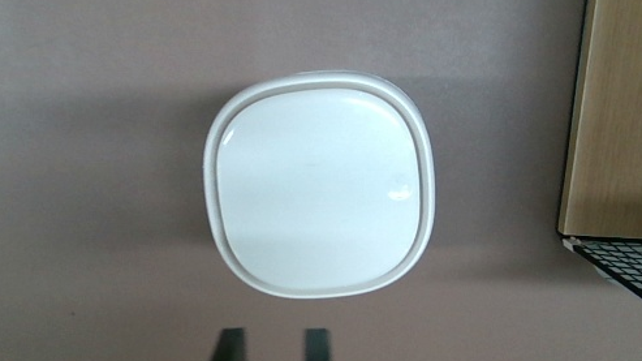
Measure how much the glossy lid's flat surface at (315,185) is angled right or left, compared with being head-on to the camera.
Left by 1 deg
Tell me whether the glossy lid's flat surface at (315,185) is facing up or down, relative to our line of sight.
Down
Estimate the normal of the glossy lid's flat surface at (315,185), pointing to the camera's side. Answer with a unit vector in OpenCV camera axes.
[-0.01, 0.18, -0.98]
